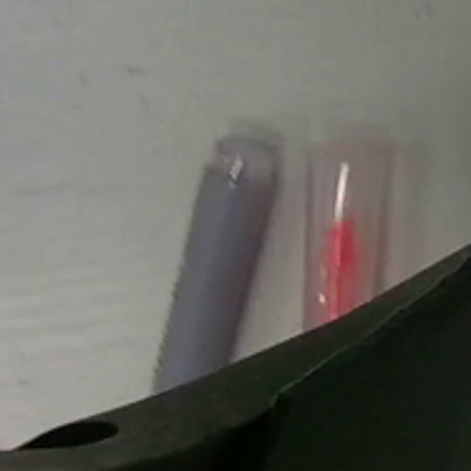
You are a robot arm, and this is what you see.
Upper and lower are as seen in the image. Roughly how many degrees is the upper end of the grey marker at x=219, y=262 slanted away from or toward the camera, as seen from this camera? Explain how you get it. Ends: upper x=251, y=135; lower x=184, y=395
Axis, lower to upper (right, down, forward): x=0.19, y=-0.89, z=-0.41
Result: Toward the camera by 26°
